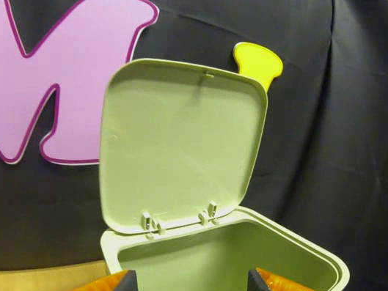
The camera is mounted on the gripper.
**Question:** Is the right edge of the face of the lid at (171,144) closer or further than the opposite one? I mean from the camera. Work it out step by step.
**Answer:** Normal (right, down, forward): (0.51, 0.23, -0.83)
Result: Further.

